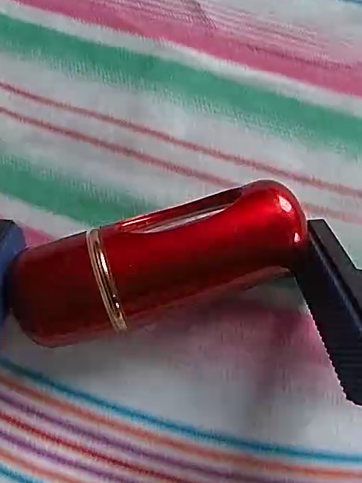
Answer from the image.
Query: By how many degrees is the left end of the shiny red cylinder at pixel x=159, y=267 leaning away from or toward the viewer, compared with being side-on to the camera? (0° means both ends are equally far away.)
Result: Toward by 1 degree
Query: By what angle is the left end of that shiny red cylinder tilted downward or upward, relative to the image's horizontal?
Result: Down by 18 degrees
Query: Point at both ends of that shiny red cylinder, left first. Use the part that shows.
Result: x=11, y=309 and x=304, y=213
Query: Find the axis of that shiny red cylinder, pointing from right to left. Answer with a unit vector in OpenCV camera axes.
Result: (-0.94, 0.33, -0.07)
